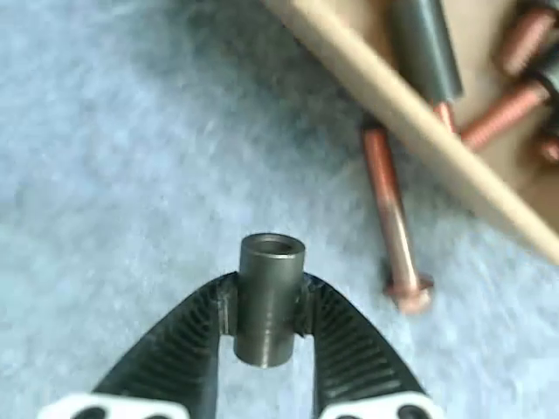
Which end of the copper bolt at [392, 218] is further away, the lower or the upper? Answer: The lower end
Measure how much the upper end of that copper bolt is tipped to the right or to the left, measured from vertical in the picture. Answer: 13 degrees to the left
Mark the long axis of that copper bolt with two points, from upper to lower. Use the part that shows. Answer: [371, 127] and [415, 313]
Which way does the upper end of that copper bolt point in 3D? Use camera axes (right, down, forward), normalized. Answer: (-0.28, -0.93, -0.23)
